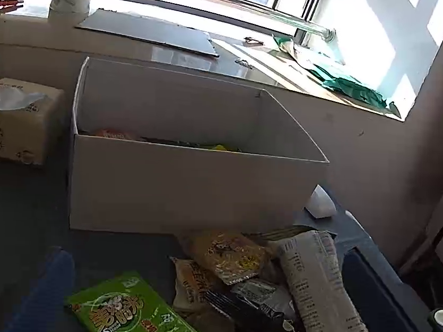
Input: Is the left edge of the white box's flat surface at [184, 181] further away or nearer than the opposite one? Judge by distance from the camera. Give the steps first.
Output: Normal (right, down, forward): [0.28, 0.61, -0.74]
Result: nearer
